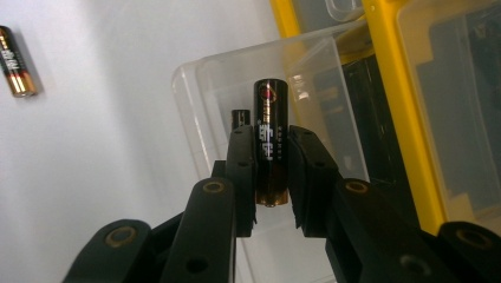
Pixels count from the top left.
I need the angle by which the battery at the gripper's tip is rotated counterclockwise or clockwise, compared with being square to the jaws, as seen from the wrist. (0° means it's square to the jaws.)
CCW by 2 deg.

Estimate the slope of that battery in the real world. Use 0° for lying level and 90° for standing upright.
4 deg.

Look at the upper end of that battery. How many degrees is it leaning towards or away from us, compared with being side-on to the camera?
Away by 2 deg.

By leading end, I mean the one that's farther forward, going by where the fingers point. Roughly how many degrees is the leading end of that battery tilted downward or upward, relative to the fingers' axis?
Up by 70 deg.

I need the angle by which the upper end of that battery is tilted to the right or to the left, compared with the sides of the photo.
Left by 2 deg.

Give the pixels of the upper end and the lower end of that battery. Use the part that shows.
[268, 79] and [273, 205]

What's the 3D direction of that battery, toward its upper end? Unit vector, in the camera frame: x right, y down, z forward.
[-0.03, -1.00, 0.03]

